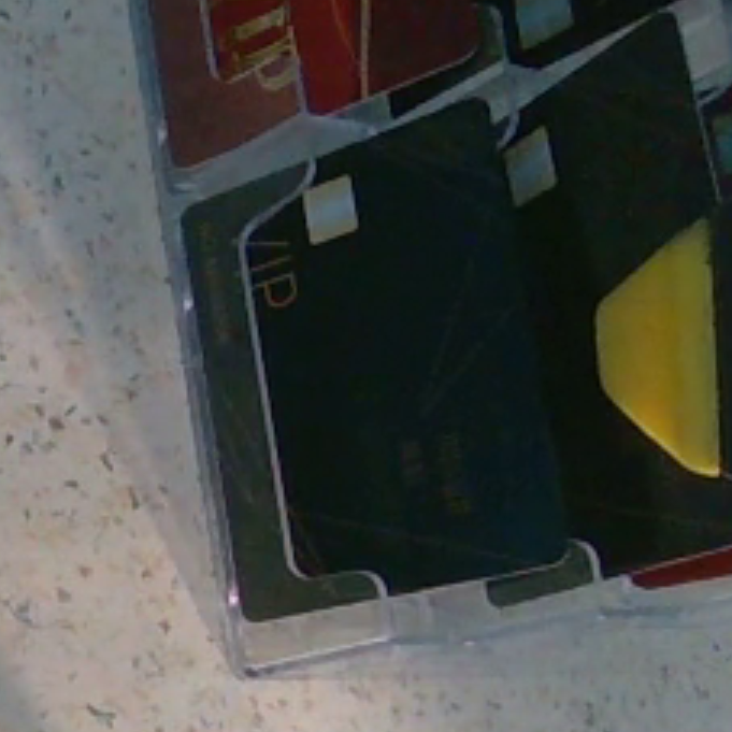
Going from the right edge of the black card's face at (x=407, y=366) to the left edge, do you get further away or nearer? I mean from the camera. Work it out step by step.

Normal (right, down, forward): [-0.18, -0.25, -0.95]
Result: Further away.

